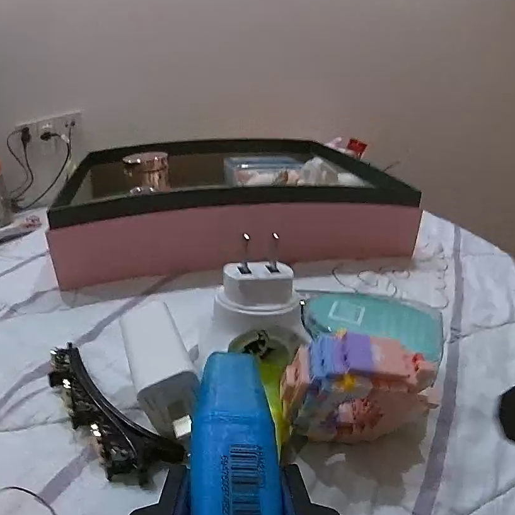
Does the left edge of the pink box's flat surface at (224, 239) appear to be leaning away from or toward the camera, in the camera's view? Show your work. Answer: Normal (right, down, forward): x=0.27, y=0.37, z=-0.89
Result: Toward.
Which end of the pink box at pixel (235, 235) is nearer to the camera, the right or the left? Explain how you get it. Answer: Ends: right (422, 229); left (50, 263)
Axis, left to right (right, down, forward): x=0.96, y=-0.09, z=0.25
Result: Left.
